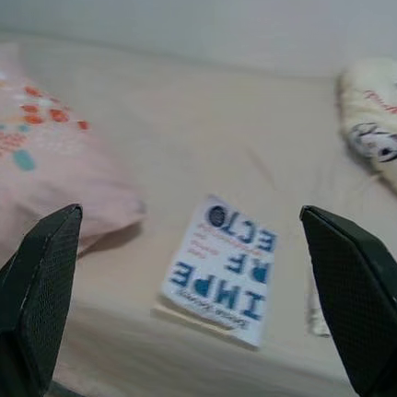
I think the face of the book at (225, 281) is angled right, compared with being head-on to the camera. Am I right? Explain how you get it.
Normal (right, down, forward): [0.25, -0.66, -0.71]
Result: Yes
